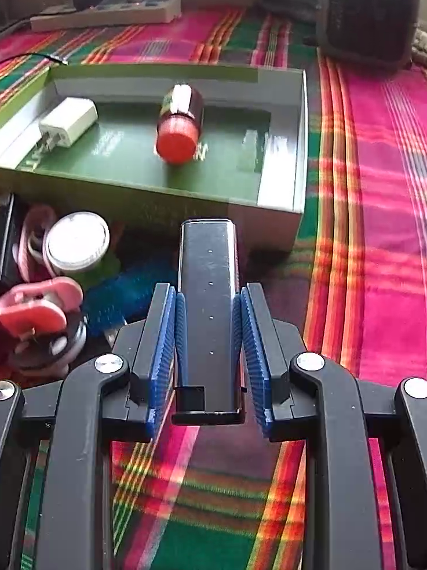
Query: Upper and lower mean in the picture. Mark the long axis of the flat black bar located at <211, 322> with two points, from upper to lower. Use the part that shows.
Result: <210, 219> and <210, 425>
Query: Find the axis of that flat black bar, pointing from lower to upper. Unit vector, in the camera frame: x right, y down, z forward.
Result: x=-0.01, y=-0.91, z=0.42
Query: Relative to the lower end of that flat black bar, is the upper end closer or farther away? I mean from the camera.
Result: farther away
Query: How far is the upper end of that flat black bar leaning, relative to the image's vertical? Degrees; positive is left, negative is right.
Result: 0
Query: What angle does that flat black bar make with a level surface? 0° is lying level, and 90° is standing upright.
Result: 5 degrees
